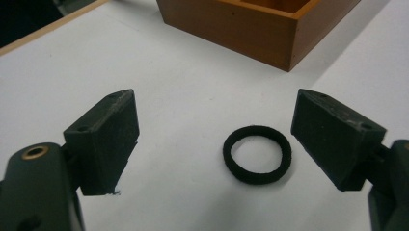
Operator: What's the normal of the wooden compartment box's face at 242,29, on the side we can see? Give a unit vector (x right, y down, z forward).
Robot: x=-0.70, y=0.58, z=-0.41
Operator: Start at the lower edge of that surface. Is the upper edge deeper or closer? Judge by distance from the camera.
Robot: Closer
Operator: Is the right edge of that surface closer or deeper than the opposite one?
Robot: Closer
